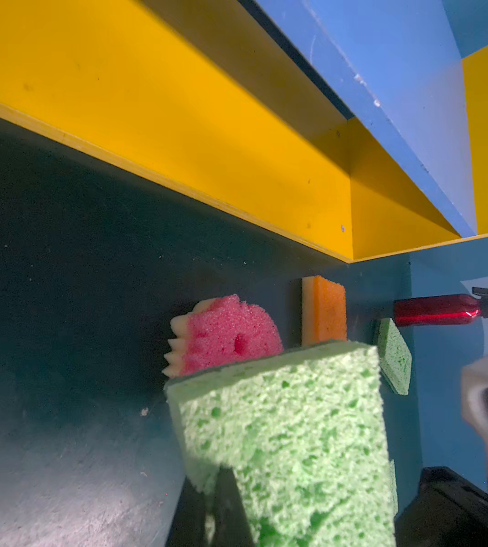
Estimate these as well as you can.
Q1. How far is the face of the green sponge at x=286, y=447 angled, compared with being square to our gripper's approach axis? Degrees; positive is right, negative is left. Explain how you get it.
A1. Normal (right, down, forward): x=0.36, y=-0.09, z=-0.93
Fingers: x=-0.13, y=-0.37, z=0.92
Result: 15

